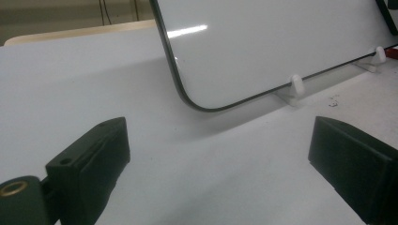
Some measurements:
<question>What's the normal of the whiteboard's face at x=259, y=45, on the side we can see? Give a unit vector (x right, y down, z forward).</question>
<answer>x=0.39, y=-0.03, z=-0.92</answer>
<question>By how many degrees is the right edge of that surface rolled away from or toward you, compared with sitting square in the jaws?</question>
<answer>23° away.</answer>
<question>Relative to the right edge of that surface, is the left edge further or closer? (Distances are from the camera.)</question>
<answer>Closer.</answer>
